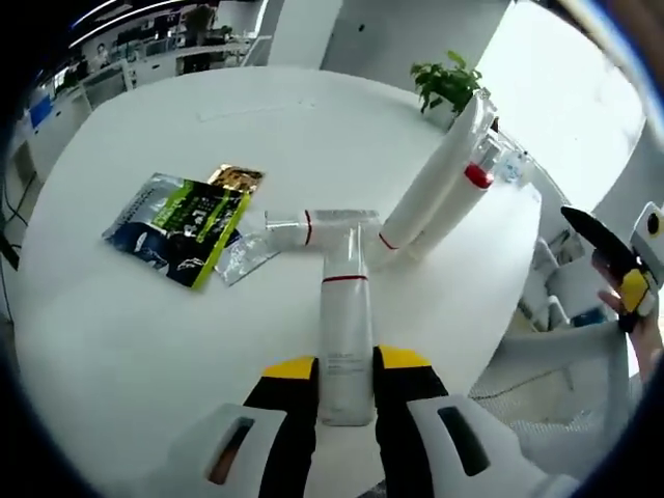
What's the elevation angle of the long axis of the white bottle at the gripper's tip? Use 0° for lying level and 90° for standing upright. 1 degree
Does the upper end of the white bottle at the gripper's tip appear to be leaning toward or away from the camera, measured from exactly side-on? away
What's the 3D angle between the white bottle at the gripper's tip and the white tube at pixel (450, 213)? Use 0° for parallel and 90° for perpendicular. 89 degrees
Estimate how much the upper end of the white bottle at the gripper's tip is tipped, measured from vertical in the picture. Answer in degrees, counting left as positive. 0
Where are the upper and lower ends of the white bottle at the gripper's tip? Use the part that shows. (344, 226) and (345, 425)
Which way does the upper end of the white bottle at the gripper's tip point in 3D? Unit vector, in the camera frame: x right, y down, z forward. (0.02, -0.82, 0.57)
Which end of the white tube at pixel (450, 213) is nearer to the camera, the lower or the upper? upper
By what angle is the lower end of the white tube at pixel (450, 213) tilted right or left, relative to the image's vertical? left by 38 degrees
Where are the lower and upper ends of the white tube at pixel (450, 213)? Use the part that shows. (413, 257) and (483, 168)
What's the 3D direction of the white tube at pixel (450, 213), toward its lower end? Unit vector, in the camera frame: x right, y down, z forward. (-0.22, 0.57, 0.79)
